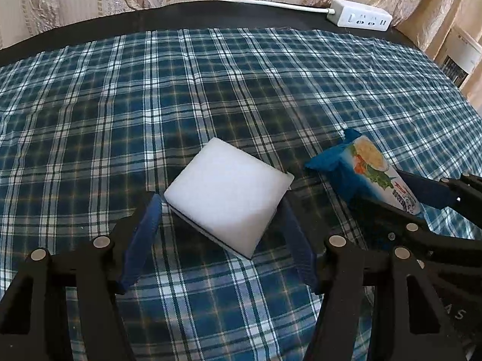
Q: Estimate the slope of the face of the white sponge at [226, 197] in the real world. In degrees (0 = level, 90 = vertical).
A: 5°
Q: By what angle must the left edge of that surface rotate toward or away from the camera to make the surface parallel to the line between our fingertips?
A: 0°
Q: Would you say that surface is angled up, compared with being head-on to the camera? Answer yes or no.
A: Yes
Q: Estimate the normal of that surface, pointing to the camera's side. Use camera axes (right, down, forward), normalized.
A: (0.08, -0.42, -0.90)
